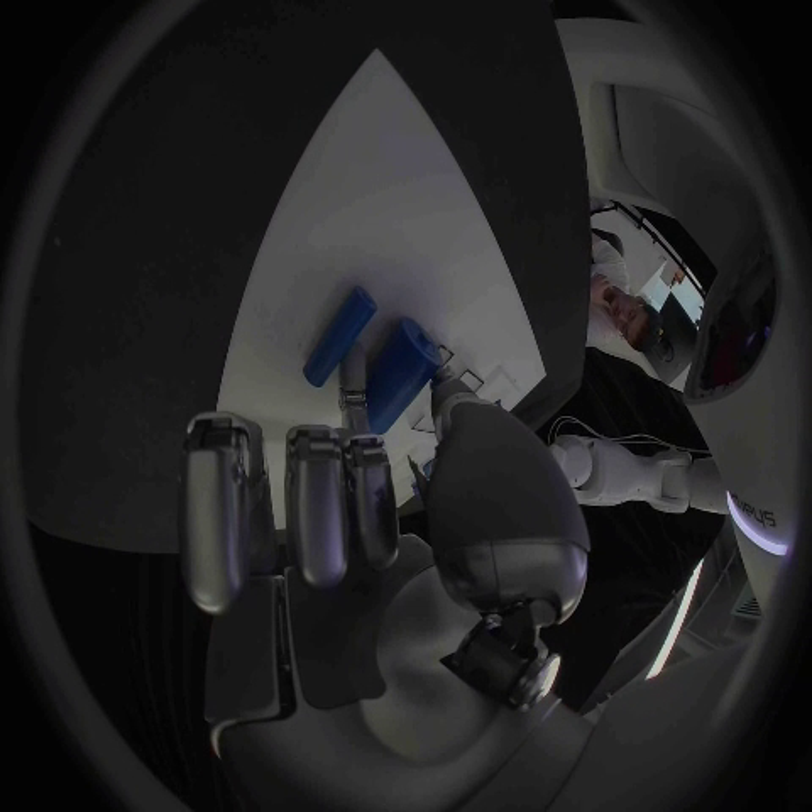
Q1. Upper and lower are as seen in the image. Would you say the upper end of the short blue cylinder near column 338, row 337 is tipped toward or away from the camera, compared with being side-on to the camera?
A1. Toward the camera.

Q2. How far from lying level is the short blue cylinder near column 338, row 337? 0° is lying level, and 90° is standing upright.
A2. 1°.

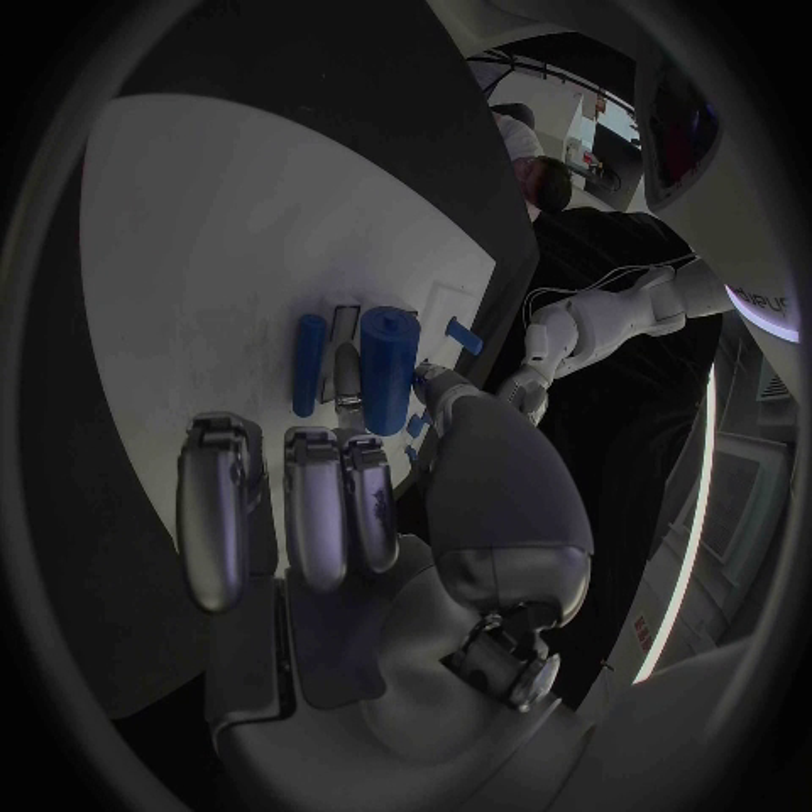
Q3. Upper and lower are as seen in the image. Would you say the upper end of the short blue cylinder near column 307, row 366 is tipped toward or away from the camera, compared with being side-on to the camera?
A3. Toward the camera.

